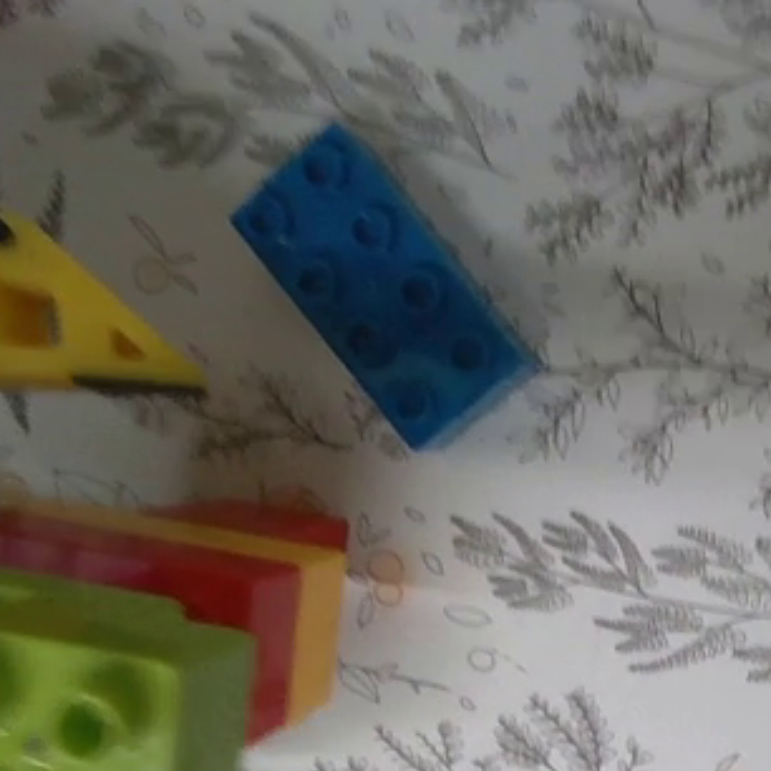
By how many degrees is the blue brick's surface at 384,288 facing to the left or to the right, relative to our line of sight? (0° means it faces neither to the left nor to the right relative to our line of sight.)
21 degrees left
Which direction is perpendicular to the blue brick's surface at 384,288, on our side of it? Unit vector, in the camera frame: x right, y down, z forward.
(-0.36, -0.04, -0.93)
